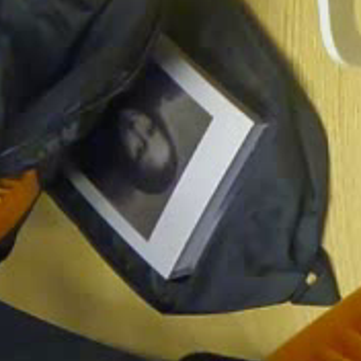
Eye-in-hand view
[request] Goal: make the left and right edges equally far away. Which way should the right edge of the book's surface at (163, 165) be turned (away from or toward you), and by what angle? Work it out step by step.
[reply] Normal (right, down, forward): [-0.66, 0.15, -0.73]
Result: Turn it away from me by 43°.
